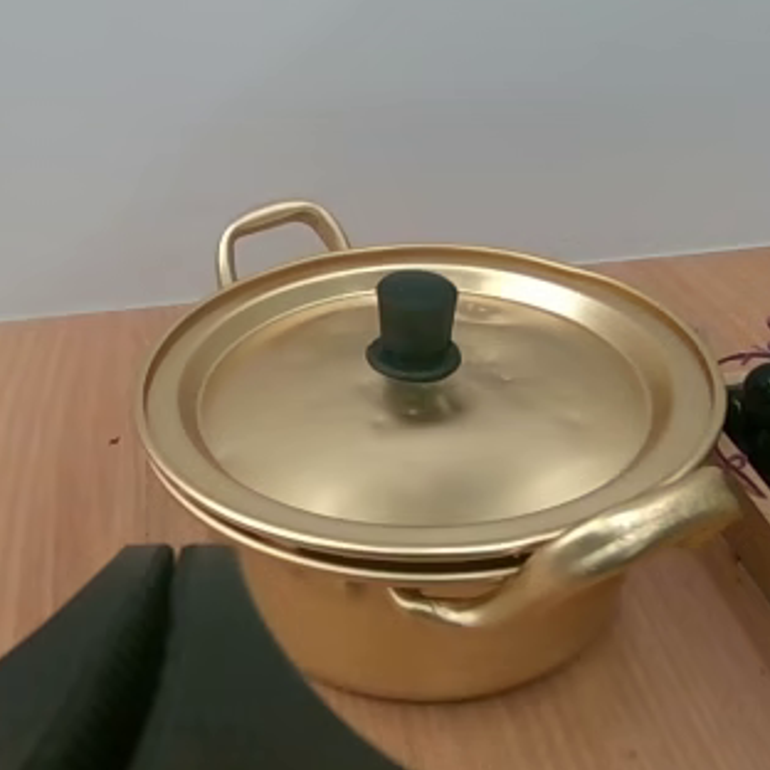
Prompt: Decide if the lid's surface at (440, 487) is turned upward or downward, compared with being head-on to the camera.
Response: upward

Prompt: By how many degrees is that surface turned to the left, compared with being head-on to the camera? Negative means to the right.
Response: 1

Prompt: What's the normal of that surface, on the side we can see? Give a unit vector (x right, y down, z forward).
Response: (-0.04, -0.85, -0.52)

